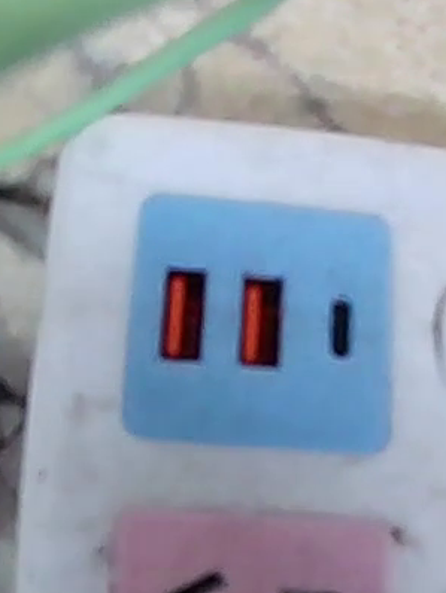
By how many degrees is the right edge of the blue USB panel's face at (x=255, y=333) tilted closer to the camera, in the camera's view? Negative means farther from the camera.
-7
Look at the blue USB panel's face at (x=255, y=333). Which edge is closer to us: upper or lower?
the lower edge
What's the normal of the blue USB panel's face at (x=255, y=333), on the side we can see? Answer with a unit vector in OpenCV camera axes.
x=0.08, y=-0.35, z=-0.93
